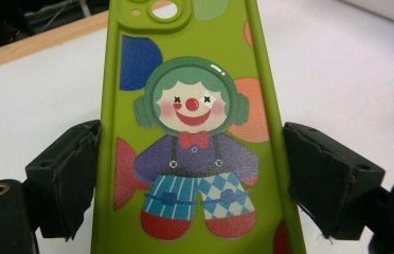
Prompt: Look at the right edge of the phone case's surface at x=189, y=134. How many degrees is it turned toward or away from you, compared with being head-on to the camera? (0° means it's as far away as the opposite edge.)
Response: away by 6 degrees

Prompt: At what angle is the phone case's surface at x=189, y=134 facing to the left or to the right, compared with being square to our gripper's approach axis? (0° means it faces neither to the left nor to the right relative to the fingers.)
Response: right by 2 degrees

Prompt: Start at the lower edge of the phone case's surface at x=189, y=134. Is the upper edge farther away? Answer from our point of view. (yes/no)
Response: yes

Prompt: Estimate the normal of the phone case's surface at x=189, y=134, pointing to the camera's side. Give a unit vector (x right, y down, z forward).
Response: x=0.14, y=-0.31, z=-0.94

